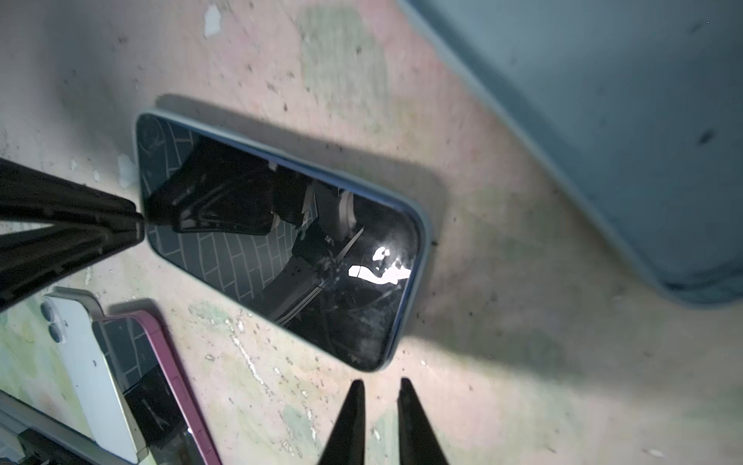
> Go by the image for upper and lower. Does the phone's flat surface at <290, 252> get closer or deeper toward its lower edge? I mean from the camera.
Deeper.
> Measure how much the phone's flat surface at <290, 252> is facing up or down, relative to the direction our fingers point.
11 deg up.
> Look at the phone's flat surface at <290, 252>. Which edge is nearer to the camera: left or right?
Right.
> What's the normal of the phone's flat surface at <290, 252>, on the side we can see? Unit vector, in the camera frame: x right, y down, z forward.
[-0.35, 0.22, -0.91]
